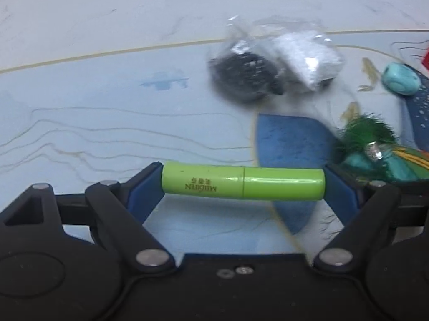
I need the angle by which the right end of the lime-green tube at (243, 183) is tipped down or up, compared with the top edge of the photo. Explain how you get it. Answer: Ends: right (325, 186); left (161, 177)
Result: down by 3°
